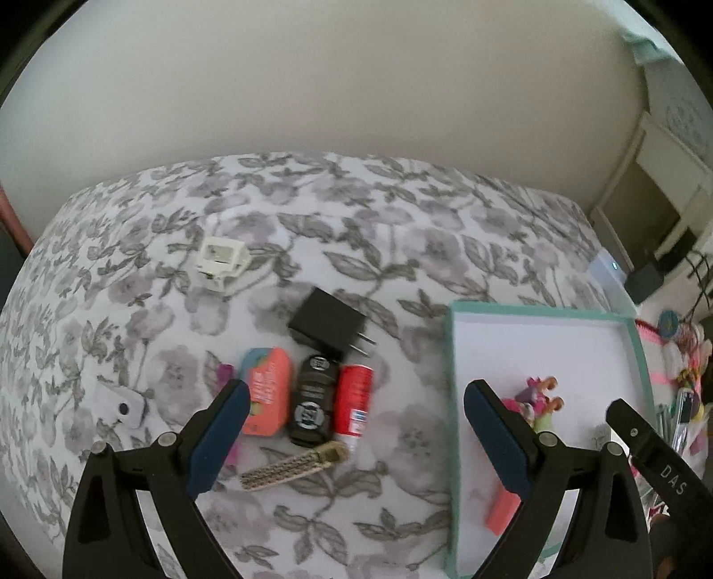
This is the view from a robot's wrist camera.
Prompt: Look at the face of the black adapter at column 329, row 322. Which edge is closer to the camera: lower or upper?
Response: lower

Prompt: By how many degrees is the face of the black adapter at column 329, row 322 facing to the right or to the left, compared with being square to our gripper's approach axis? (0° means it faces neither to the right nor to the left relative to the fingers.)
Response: right by 9 degrees

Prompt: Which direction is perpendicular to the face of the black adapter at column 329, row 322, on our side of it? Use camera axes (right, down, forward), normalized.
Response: [0.14, -0.50, -0.85]

